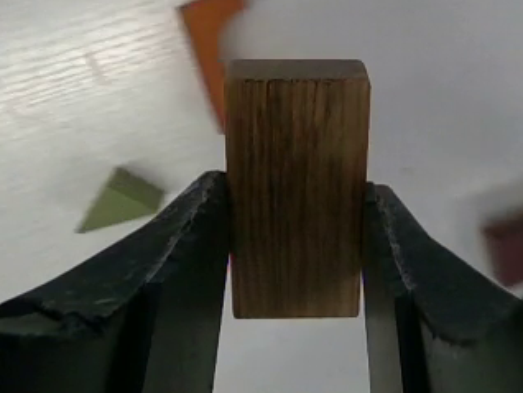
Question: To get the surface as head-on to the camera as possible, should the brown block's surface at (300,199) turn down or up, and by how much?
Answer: Turn it 28° up.

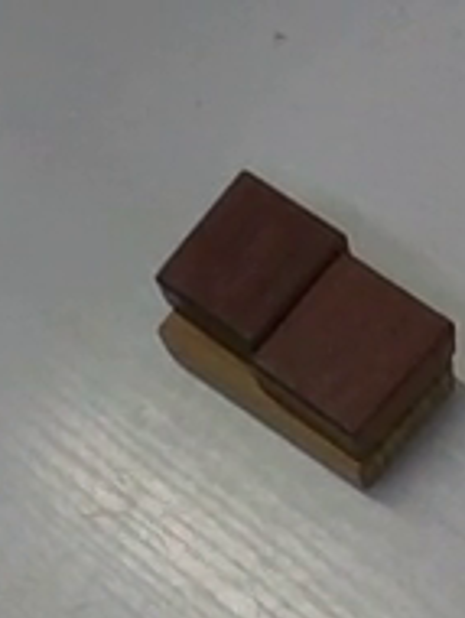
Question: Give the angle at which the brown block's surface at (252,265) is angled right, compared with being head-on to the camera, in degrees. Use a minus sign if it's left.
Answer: -12

